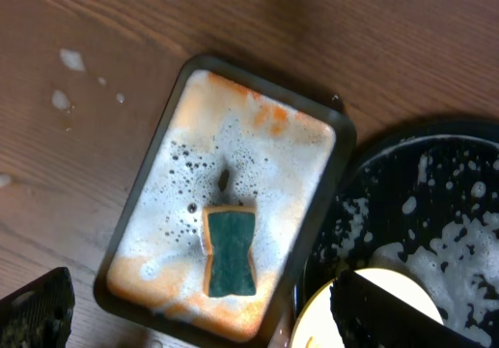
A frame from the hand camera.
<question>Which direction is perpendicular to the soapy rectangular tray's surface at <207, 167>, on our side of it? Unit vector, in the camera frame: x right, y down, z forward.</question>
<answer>[0.19, 0.03, -0.98]</answer>
